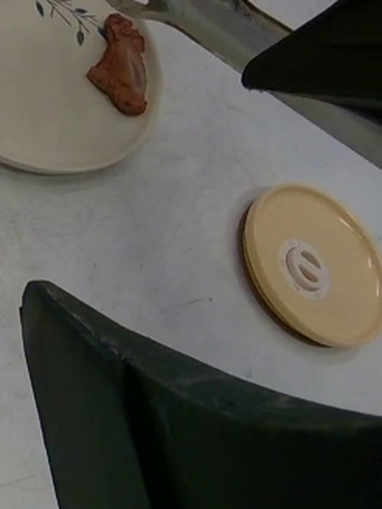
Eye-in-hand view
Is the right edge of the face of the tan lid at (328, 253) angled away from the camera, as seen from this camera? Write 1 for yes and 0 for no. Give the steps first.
Normal (right, down, forward): (0.67, -0.33, -0.66)
Result: 1

